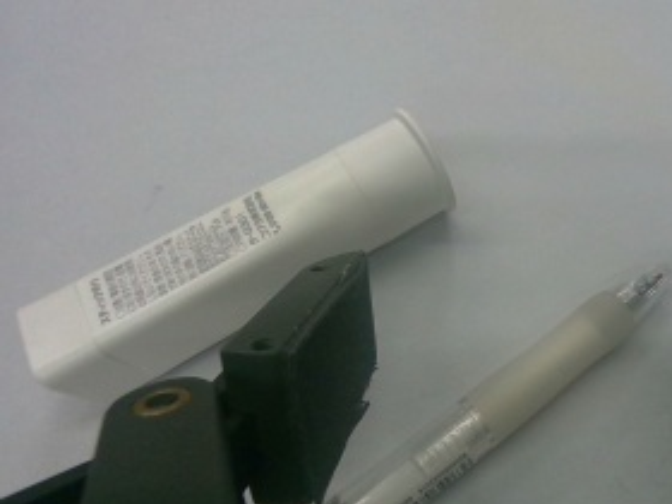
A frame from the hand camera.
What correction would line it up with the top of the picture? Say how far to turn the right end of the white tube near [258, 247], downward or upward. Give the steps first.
Ends: right [431, 148]; left [34, 374]
Result: Turn it 30° downward
